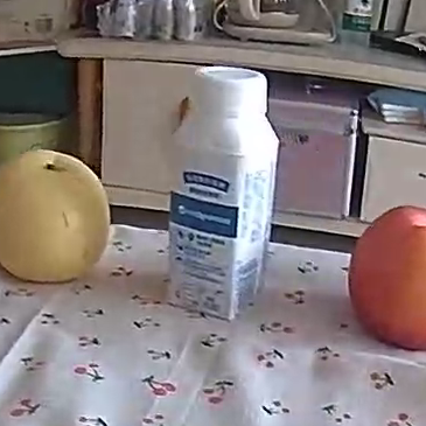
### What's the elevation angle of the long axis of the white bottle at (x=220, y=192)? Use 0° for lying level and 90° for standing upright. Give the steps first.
Ends: lower (x=205, y=318); upper (x=232, y=67)
Axis, upper to lower (right, down, forward): [-0.11, 0.95, 0.30]
Up: [0.04, -0.93, -0.37]
Result: 85 degrees

